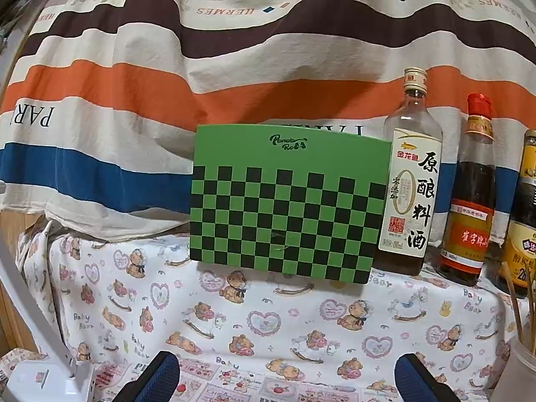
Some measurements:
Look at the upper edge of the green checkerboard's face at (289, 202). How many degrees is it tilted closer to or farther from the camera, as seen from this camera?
Closer to the camera by 4 degrees
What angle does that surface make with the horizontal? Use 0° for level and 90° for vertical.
86 degrees
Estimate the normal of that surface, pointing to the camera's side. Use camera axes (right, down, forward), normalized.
[-0.18, 0.07, -0.98]
